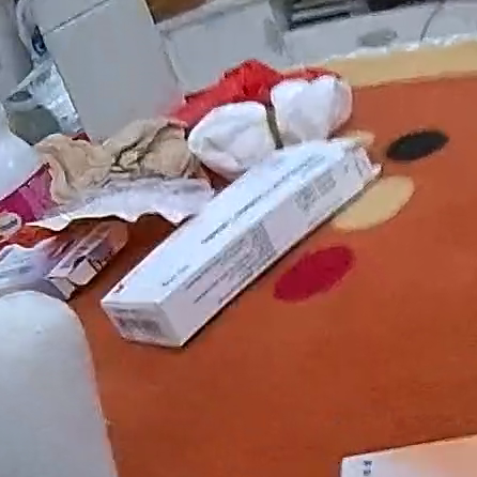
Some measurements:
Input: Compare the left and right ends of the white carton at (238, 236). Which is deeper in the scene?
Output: the right end
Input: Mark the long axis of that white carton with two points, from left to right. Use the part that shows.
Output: (126, 340) and (358, 142)
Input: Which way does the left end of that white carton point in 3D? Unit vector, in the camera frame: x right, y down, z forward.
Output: x=-0.65, y=0.55, z=-0.52
